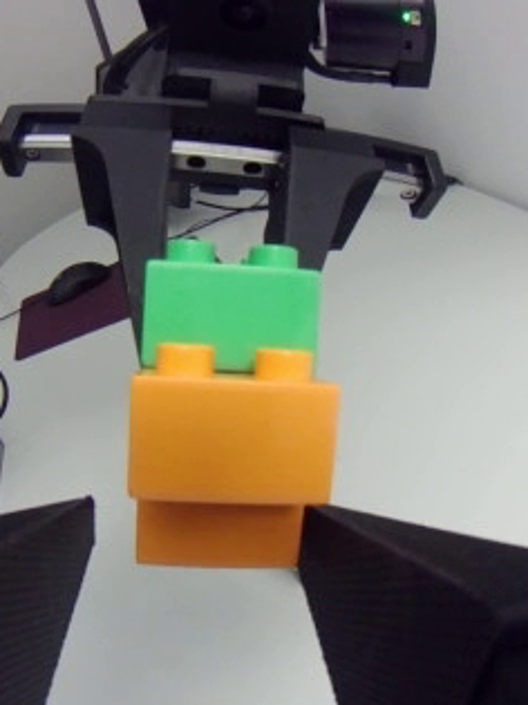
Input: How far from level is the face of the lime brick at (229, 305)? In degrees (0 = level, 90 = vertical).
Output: 59°
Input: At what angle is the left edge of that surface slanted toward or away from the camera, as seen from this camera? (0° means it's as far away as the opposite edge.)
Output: 5° toward the camera
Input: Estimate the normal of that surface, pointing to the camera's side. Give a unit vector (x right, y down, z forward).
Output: x=0.15, y=-0.01, z=-0.99
